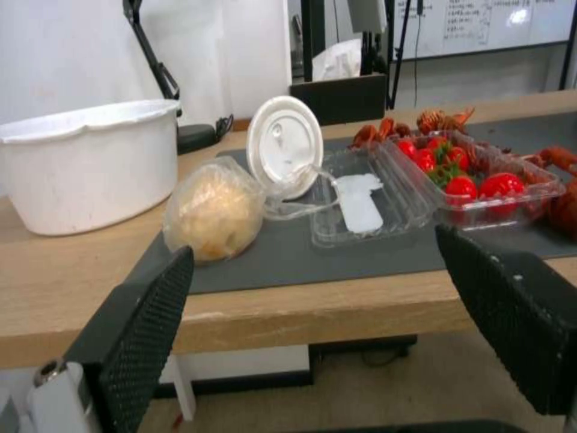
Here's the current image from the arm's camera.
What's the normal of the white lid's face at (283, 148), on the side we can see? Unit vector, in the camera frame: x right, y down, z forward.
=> x=0.18, y=0.05, z=-0.98
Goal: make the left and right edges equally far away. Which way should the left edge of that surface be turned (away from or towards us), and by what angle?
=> Turn it 10° away from us
